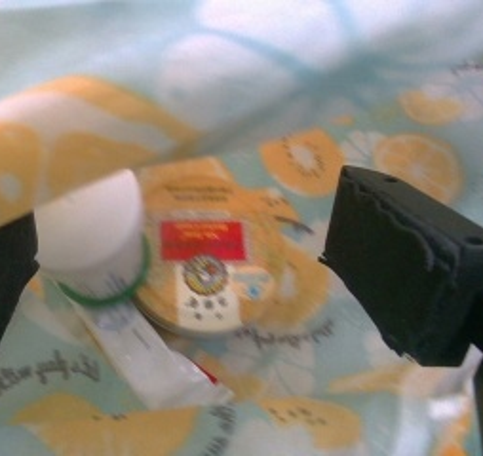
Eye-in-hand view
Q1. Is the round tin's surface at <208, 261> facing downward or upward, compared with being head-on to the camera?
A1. upward

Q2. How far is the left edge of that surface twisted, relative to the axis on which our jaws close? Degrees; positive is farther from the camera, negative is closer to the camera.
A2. -4

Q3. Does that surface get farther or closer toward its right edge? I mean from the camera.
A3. farther

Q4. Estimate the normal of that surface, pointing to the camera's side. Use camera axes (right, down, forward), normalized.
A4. [0.25, -0.39, -0.88]

